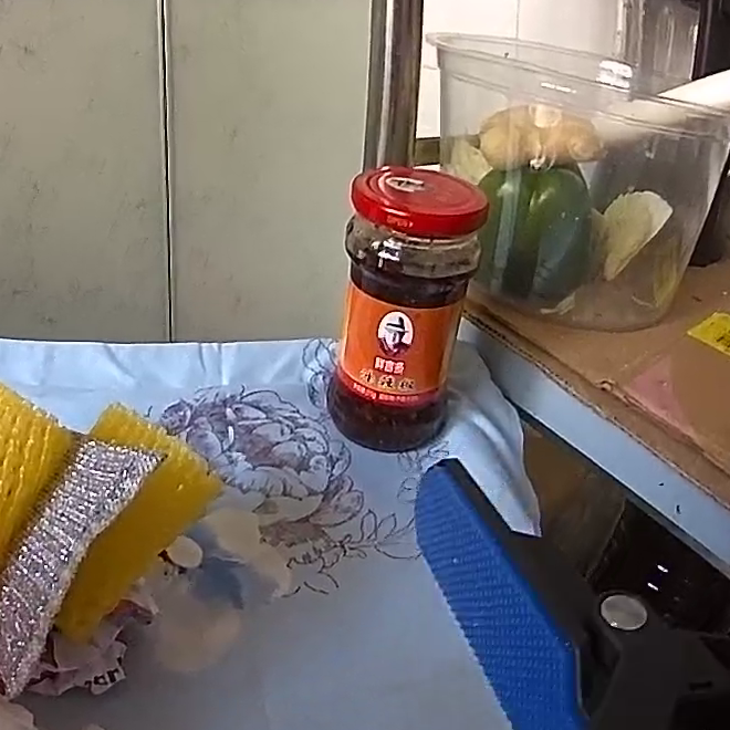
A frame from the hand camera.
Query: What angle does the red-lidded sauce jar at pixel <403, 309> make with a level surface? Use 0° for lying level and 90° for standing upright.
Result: 88°.
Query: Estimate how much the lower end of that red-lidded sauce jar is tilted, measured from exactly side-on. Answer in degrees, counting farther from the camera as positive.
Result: 30
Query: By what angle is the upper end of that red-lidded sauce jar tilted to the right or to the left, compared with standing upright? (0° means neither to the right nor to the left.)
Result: 0°.
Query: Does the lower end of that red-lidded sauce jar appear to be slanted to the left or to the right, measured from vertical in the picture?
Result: To the left.
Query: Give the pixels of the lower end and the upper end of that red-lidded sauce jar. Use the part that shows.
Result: <379, 450> and <420, 166>
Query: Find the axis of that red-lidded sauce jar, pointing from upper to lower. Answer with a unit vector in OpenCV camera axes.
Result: [-0.11, 0.83, 0.55]
